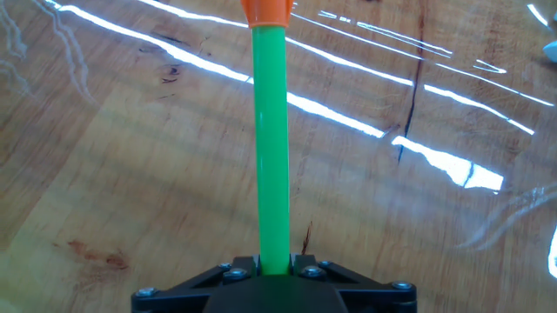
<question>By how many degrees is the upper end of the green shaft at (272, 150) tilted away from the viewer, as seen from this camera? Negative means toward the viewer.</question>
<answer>-5</answer>
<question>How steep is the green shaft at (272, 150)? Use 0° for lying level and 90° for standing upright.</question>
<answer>28 deg.</answer>
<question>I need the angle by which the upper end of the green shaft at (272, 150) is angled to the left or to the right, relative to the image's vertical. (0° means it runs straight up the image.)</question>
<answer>2 deg to the left.</answer>
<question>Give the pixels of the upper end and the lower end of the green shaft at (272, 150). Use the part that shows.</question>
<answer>(268, 26) and (276, 274)</answer>
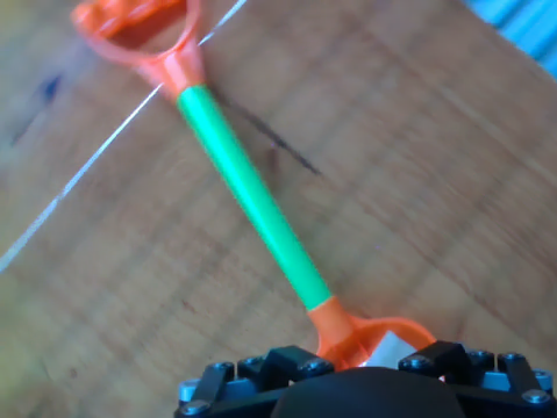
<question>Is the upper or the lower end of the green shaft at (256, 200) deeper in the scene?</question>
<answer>The upper end.</answer>
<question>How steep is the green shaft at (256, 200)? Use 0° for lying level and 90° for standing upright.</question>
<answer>1 deg.</answer>
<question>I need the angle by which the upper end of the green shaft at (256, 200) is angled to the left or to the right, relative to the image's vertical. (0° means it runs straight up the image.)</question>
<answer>32 deg to the left.</answer>
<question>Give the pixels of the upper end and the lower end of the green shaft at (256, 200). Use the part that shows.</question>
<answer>(186, 89) and (320, 304)</answer>
